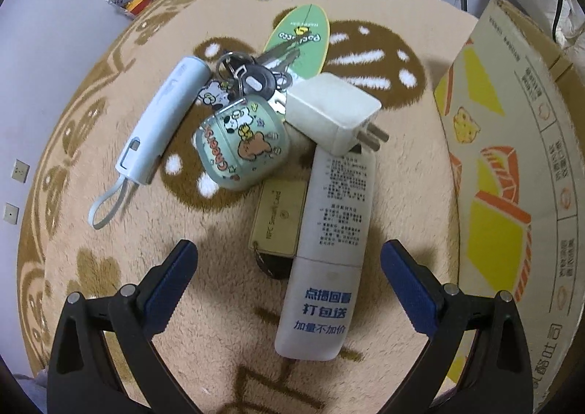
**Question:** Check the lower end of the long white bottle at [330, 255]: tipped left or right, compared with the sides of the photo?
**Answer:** left

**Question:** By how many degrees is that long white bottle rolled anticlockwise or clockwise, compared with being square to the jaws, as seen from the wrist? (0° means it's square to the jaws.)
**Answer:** clockwise by 13 degrees

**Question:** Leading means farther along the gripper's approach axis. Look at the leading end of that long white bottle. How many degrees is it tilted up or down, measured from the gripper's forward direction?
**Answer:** up by 57 degrees

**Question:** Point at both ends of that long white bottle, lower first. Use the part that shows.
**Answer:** [305, 361] and [346, 145]

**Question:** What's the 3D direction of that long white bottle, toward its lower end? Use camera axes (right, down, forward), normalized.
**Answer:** (-0.19, 0.96, -0.19)

